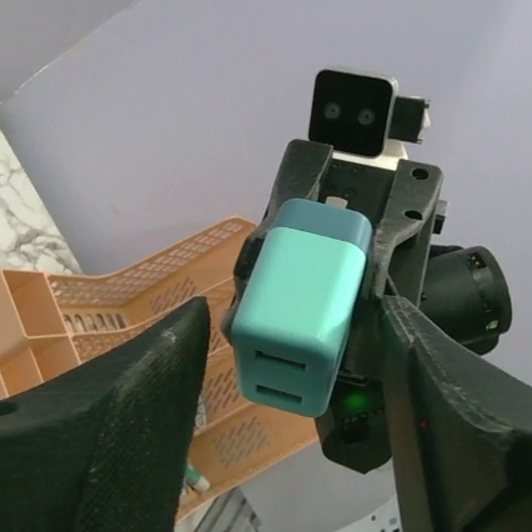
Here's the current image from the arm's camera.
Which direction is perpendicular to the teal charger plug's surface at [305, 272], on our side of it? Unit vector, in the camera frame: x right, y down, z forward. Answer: [0.01, -0.58, -0.81]
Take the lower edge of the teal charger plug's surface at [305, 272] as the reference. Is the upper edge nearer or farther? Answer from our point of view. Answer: farther
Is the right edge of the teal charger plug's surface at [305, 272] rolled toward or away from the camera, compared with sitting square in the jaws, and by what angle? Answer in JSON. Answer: {"direction": "away", "degrees": 5}
